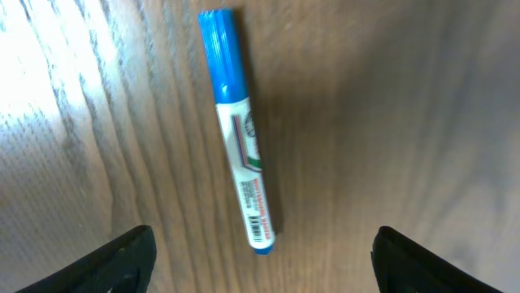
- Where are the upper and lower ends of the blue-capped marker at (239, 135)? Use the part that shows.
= (213, 10) and (264, 254)
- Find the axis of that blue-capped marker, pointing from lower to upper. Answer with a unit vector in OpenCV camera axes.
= (-0.16, -0.89, -0.42)
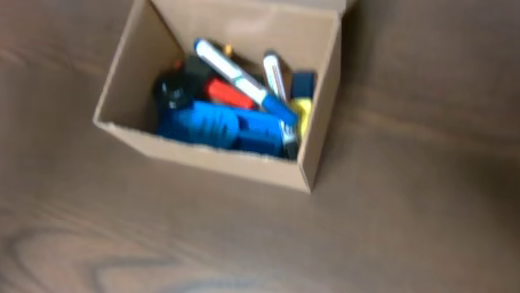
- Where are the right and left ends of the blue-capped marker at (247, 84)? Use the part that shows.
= (296, 123) and (194, 42)
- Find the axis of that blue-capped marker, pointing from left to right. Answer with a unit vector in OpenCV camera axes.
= (0.72, 0.60, -0.34)
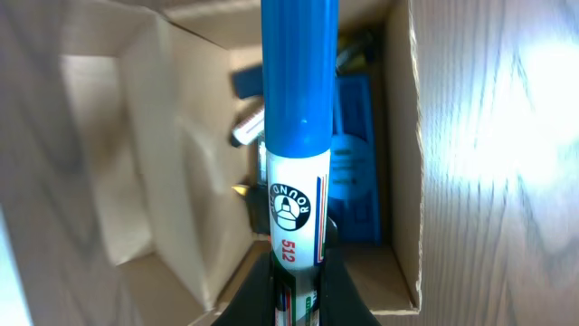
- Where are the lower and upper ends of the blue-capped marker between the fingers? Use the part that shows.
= (297, 325) and (297, 0)
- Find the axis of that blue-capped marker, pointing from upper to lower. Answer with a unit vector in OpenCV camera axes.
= (0.01, 0.93, 0.36)
